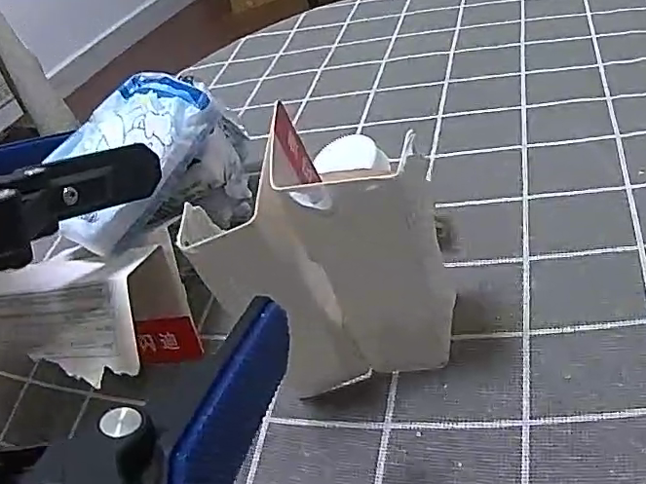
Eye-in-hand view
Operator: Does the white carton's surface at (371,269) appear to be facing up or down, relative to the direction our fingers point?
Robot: down
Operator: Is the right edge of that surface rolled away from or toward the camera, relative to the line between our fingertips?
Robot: away from the camera
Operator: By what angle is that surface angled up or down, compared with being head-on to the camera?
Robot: 45 degrees down
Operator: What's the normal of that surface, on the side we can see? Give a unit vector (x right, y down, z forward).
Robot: x=-0.03, y=0.67, z=-0.74
